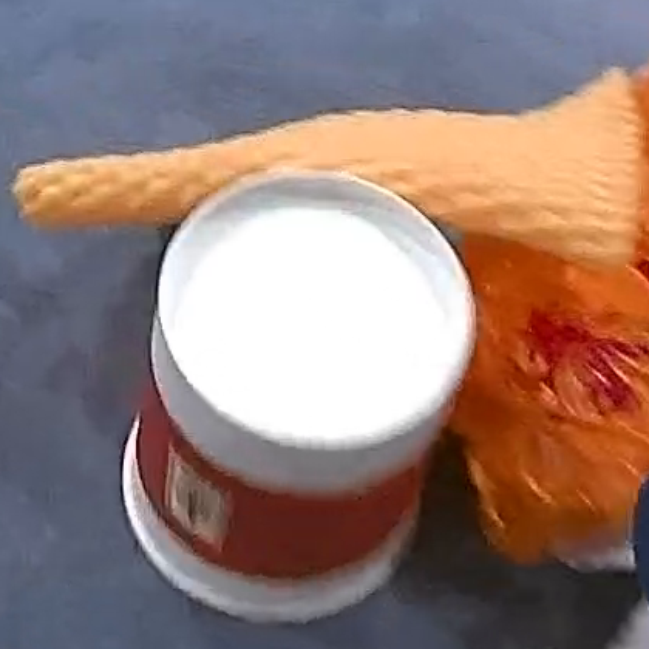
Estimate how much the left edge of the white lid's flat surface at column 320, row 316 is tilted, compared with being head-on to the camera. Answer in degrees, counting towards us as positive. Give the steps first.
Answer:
Normal (right, down, forward): (0.11, -0.41, -0.90)
Result: 7
